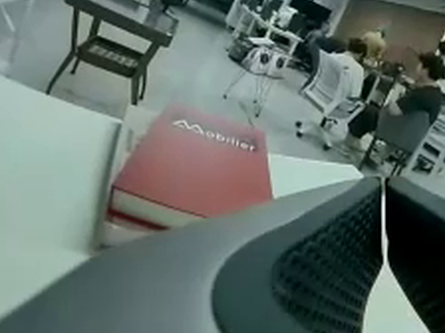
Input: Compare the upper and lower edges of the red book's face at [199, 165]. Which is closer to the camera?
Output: The lower edge.
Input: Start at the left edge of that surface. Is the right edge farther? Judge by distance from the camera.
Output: Yep.
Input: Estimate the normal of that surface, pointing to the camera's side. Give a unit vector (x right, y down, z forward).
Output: x=0.31, y=-0.79, z=-0.53
